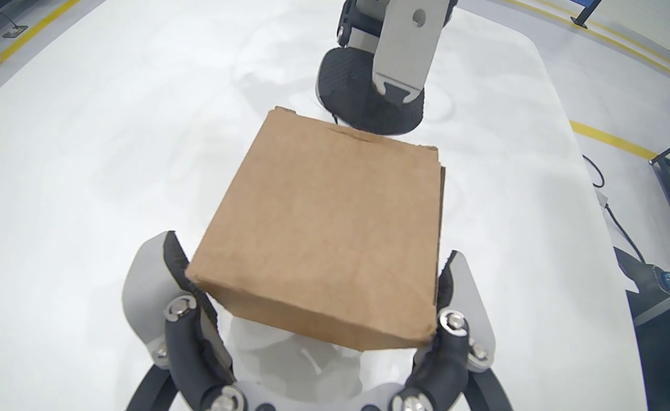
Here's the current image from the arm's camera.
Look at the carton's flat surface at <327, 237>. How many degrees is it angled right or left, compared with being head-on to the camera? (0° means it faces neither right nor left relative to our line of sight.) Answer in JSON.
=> {"direction": "right", "degrees": 9}
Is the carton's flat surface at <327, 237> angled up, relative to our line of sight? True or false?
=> true
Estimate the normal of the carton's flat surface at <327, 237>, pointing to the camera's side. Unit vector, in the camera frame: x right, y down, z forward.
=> (0.16, -0.56, -0.81)
